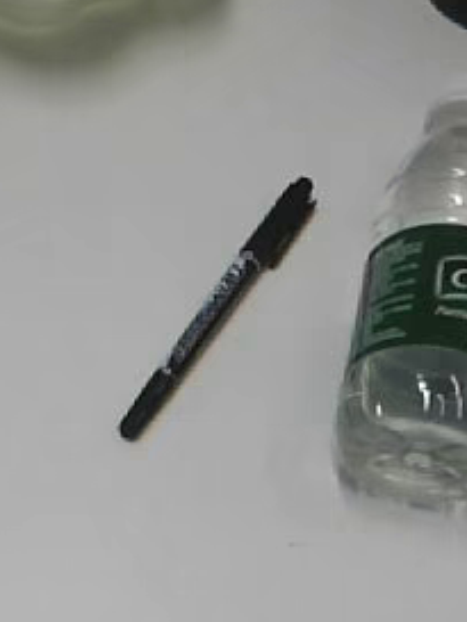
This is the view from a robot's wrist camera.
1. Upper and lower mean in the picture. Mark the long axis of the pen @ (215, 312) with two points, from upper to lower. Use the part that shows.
(312, 182) and (122, 435)
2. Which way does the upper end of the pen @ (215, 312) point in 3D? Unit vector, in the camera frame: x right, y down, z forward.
(0.50, -0.66, 0.56)
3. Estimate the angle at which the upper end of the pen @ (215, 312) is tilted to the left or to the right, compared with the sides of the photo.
37° to the right
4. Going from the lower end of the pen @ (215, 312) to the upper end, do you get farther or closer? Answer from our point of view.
farther
